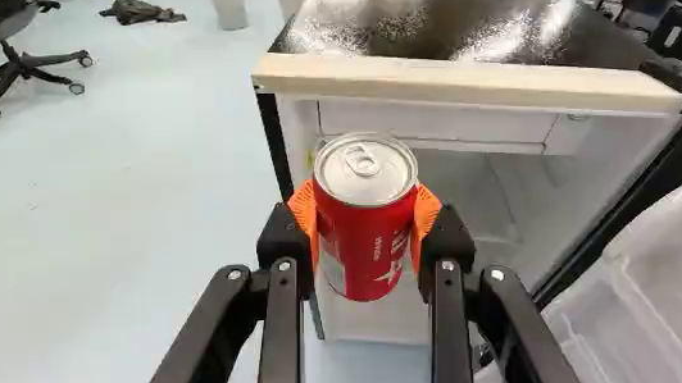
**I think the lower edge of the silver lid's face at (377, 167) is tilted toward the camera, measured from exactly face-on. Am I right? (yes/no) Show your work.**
Normal (right, down, forward): (-0.08, -0.62, -0.78)
Result: yes

